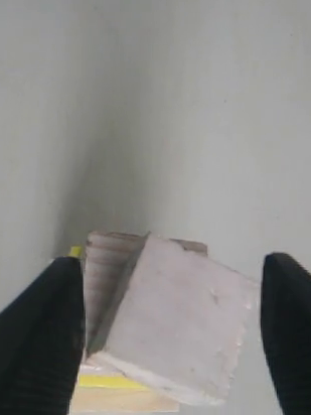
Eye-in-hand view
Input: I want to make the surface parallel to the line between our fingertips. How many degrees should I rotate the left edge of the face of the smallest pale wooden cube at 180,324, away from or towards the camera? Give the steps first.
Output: Normal (right, down, forward): x=0.24, y=-0.25, z=-0.94
Line between the fingertips: x=1.00, y=0.02, z=0.00
Result: Turn it away from the camera by 13 degrees
